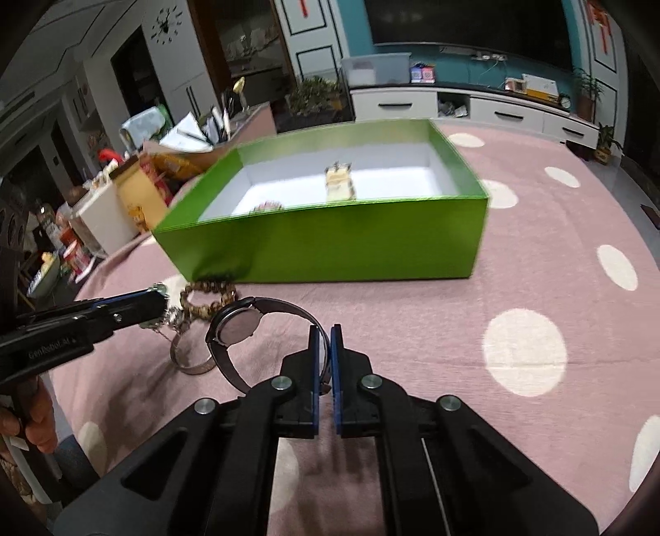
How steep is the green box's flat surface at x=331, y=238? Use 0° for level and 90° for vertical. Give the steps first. Normal (right, down, forward): [-0.13, 0.73, -0.67]
Up: [-0.19, -0.68, -0.71]
Result: 90°
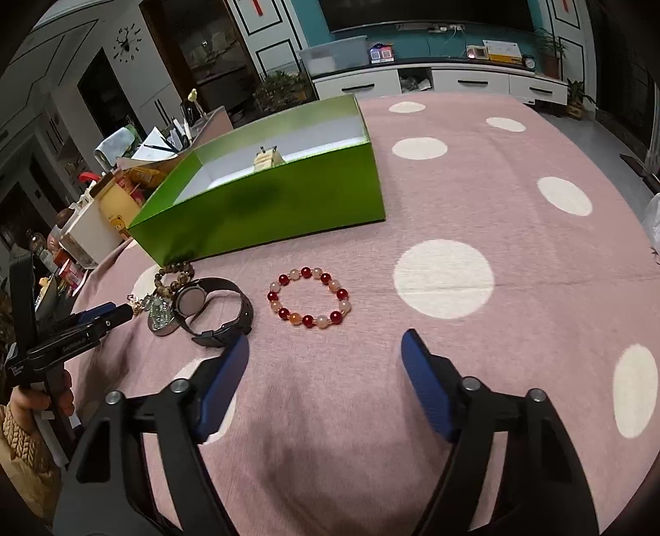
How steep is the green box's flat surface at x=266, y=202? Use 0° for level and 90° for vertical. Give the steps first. Normal (right, down, forward): [-0.01, 0.77, -0.63]
Up: [-0.27, -0.62, -0.74]
Result: 90°
